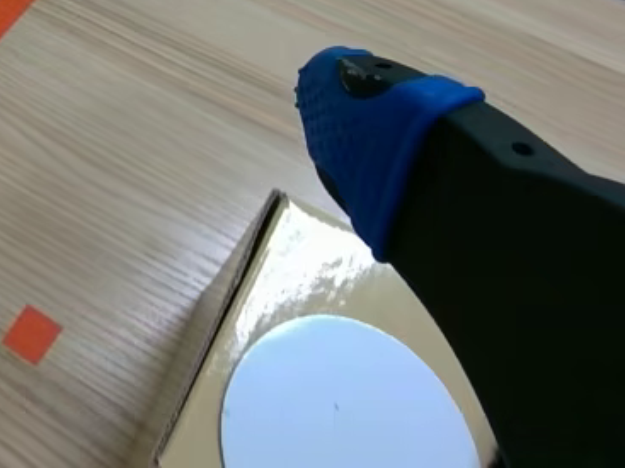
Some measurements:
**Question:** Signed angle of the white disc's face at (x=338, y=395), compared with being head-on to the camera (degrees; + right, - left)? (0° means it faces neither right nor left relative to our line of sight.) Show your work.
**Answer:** Normal (right, down, forward): (0.32, -0.36, -0.87)
Result: 21

